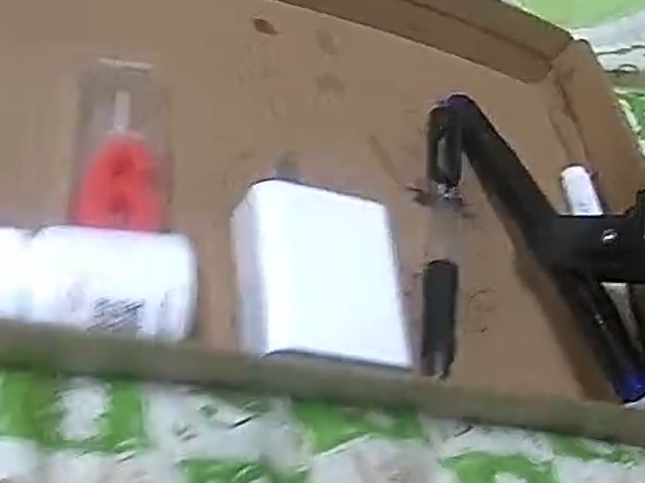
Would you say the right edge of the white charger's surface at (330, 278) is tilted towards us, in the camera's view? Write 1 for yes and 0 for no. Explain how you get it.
Normal (right, down, forward): [0.45, -0.51, -0.73]
Result: 0
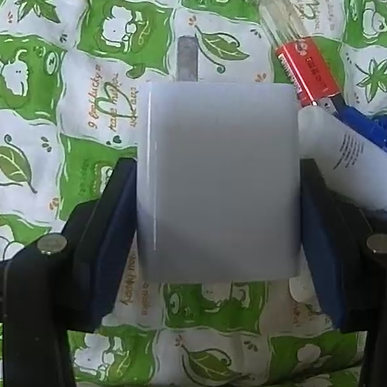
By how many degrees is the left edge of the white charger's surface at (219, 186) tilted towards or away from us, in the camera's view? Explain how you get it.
Normal (right, down, forward): [0.01, 0.16, -0.99]
Result: 5 degrees towards us
